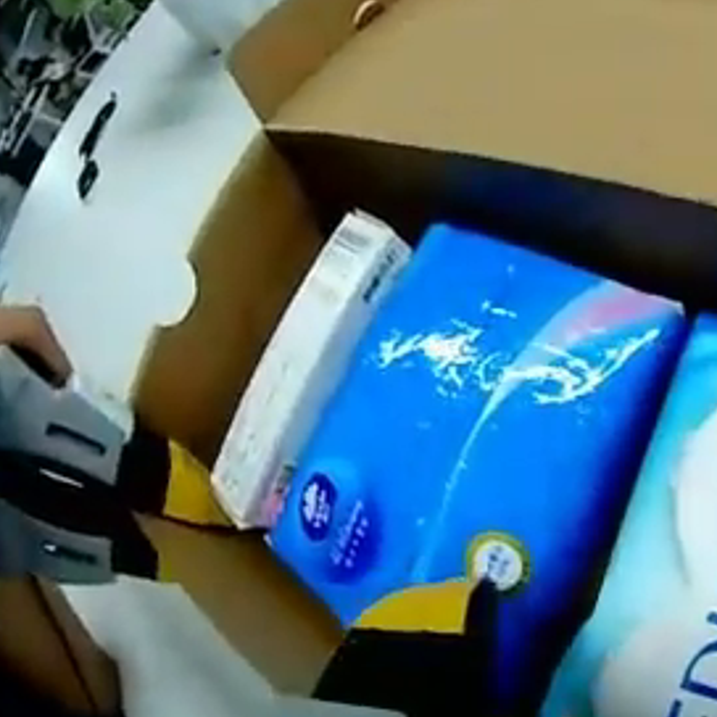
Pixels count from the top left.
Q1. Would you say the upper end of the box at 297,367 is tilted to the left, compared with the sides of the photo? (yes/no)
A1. No.

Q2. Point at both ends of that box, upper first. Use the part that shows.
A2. 381,221 and 234,522

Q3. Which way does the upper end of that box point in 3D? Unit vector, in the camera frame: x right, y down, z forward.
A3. x=0.49, y=-0.87, z=-0.03

